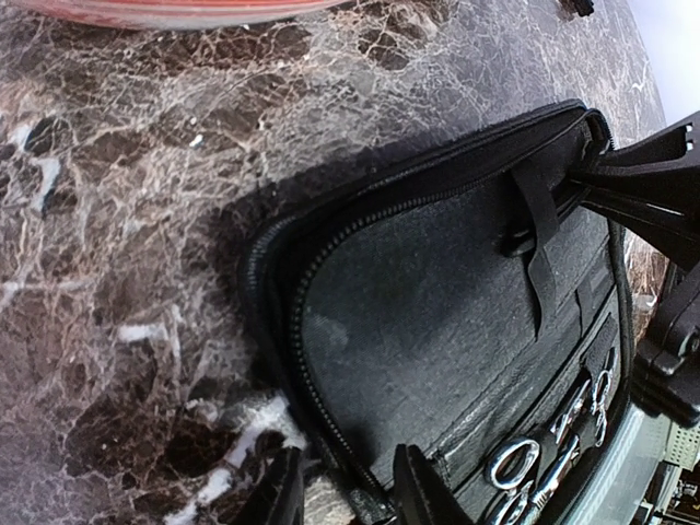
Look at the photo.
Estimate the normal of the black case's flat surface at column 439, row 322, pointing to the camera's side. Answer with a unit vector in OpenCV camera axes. (0.54, 0.02, -0.84)
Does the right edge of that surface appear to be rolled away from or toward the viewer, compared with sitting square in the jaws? Away
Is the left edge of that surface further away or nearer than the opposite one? Nearer
